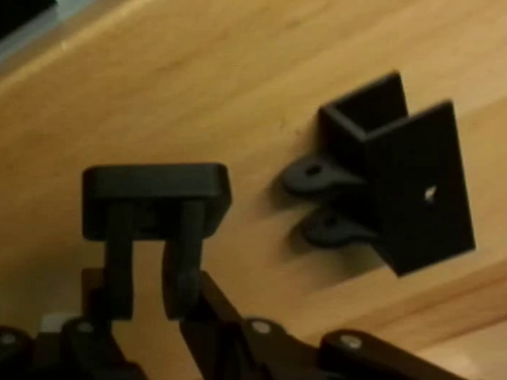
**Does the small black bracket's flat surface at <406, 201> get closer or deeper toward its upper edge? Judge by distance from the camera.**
Closer.

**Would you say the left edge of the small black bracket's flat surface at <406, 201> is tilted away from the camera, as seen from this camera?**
No.

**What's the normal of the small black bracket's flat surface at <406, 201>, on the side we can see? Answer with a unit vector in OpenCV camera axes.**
[0.35, 0.47, -0.81]

